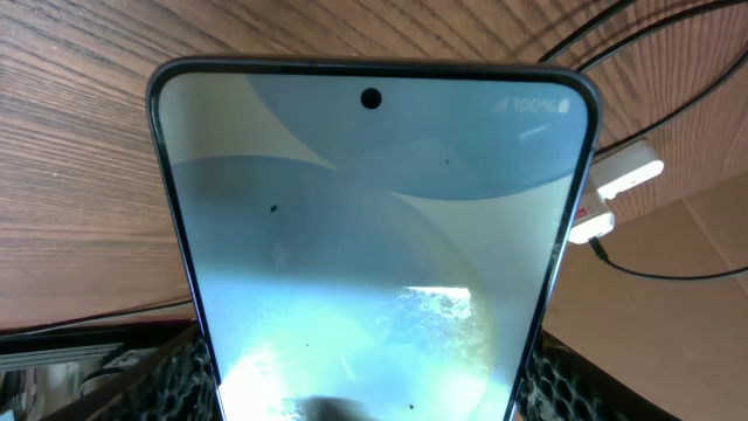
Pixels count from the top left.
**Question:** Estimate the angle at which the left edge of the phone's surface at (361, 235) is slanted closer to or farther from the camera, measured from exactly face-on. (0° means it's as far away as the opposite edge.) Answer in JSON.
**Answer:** {"direction": "farther", "degrees": 3}

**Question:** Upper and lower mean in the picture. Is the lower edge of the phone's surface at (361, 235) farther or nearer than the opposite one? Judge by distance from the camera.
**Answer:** Farther

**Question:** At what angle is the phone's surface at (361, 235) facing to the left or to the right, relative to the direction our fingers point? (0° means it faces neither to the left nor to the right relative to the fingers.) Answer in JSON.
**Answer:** {"direction": "left", "degrees": 1}

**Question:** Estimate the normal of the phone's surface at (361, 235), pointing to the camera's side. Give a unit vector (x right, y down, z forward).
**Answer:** [-0.02, 0.41, -0.91]

